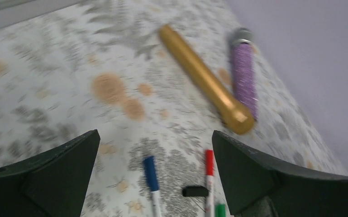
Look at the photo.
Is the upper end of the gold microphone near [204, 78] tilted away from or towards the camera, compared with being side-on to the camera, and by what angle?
Towards the camera by 5 degrees.
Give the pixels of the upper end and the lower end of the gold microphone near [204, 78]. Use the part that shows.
[160, 28] and [249, 130]
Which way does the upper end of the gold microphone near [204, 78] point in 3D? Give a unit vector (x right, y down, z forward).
x=-0.66, y=-0.74, z=-0.09
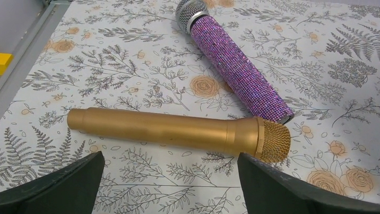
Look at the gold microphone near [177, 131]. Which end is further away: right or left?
The left end.
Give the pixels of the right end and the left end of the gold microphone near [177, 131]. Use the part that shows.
[290, 143] and [67, 119]
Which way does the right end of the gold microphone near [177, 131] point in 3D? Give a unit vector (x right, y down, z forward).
x=0.99, y=0.09, z=-0.10
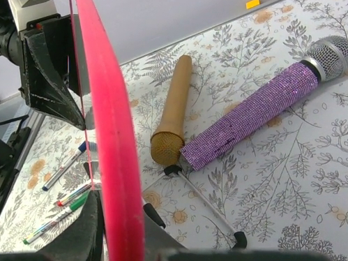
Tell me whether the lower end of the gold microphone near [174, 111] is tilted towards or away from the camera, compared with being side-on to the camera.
Towards the camera.
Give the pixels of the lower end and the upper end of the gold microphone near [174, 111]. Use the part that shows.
[162, 164] and [186, 55]
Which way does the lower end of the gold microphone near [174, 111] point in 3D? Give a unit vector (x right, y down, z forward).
x=-0.14, y=0.69, z=-0.71
